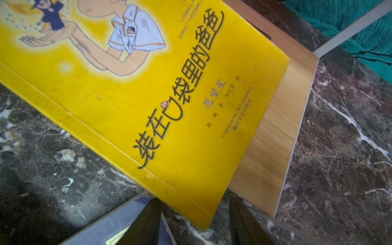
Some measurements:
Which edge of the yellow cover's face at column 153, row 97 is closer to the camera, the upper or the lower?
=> lower
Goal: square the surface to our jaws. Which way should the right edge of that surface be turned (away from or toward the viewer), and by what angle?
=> turn it toward the viewer by 9°
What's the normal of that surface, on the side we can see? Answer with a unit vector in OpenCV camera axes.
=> (0.18, -0.24, -0.95)
